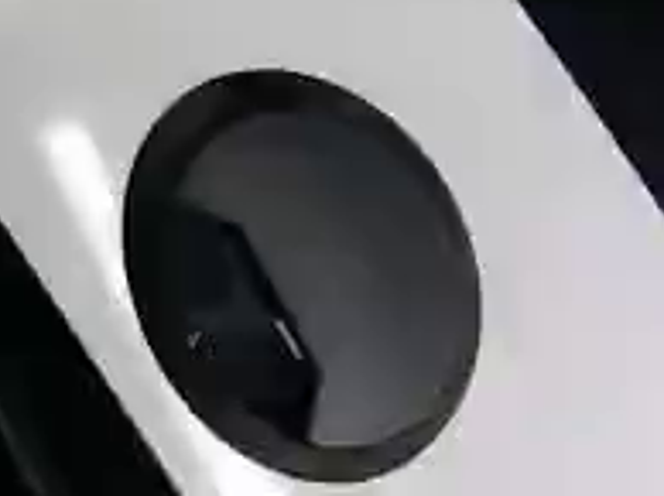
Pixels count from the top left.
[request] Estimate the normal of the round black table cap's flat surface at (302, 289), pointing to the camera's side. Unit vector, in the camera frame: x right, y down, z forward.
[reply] x=0.60, y=0.10, z=-0.79
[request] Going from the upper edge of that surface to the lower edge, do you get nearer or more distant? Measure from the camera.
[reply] more distant
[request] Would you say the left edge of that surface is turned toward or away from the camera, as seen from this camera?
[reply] toward the camera
